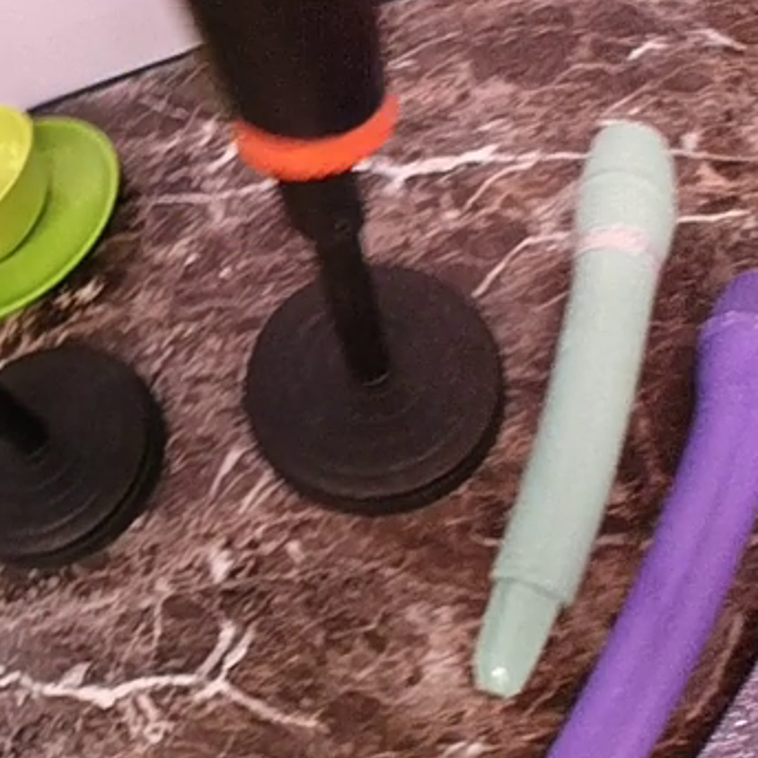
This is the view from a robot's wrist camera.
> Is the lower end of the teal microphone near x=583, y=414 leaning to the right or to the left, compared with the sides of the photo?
Left
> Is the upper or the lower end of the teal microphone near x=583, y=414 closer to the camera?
Lower
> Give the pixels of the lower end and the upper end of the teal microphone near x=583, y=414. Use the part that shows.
x=491, y=693 and x=628, y=121
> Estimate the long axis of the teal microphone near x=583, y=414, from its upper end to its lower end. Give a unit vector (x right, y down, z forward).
[-0.32, 0.88, -0.36]
